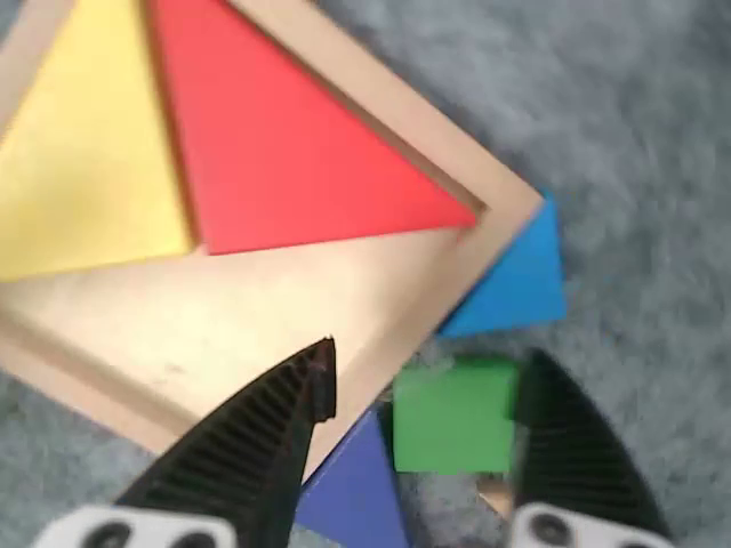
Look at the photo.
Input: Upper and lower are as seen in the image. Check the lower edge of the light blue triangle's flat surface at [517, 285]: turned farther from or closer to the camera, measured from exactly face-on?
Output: Farther.
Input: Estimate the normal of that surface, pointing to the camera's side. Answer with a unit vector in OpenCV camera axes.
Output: [-0.07, 0.35, -0.94]
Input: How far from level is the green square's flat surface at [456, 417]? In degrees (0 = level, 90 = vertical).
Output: 2°.
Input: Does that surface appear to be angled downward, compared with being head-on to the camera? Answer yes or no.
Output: Yes.
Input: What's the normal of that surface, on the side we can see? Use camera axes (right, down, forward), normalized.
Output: [-0.02, 0.31, -0.95]
